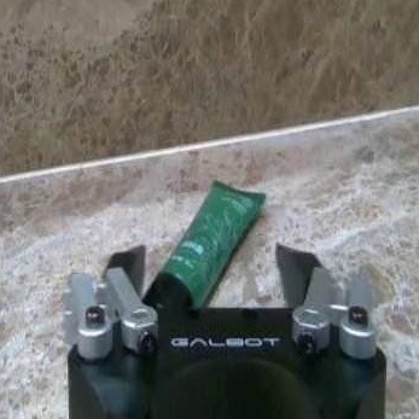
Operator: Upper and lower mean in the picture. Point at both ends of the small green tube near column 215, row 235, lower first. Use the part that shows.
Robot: column 177, row 292 and column 251, row 179
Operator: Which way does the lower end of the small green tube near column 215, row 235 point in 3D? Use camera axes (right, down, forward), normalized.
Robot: [-0.50, 0.51, -0.70]
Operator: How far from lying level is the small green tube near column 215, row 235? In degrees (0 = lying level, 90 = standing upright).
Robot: 51 deg
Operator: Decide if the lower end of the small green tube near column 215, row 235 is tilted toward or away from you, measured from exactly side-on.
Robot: toward
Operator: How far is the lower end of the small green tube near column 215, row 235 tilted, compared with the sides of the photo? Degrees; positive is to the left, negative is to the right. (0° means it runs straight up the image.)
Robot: 33
